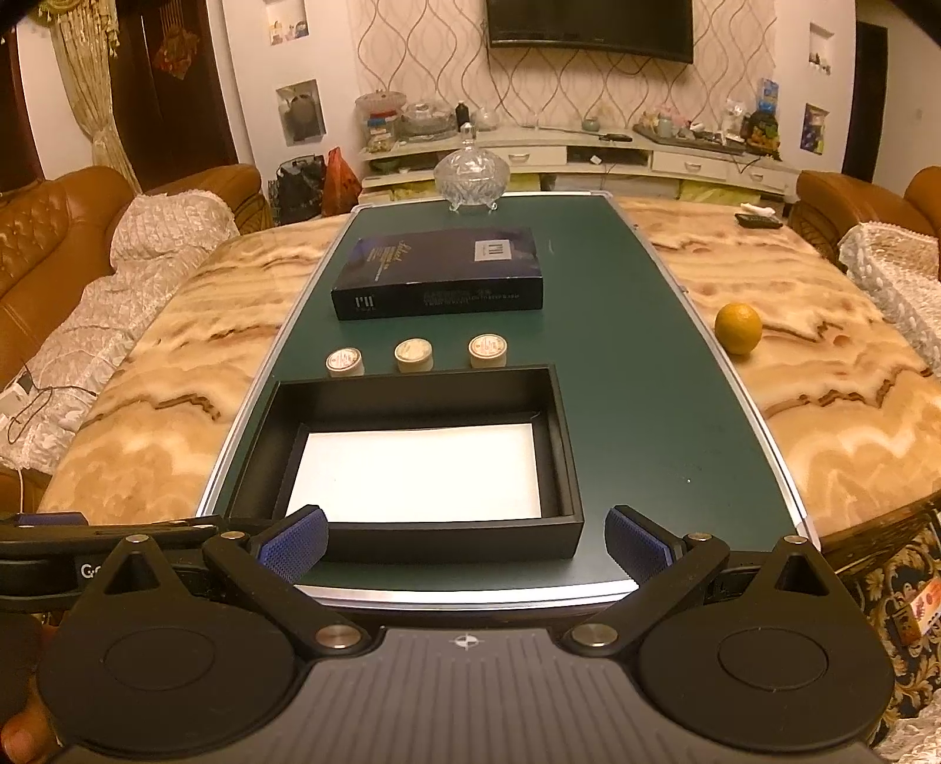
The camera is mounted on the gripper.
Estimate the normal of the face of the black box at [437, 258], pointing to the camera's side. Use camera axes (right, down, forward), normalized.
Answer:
[-0.07, -0.73, -0.68]
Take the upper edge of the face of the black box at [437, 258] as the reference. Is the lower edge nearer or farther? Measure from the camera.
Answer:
Nearer
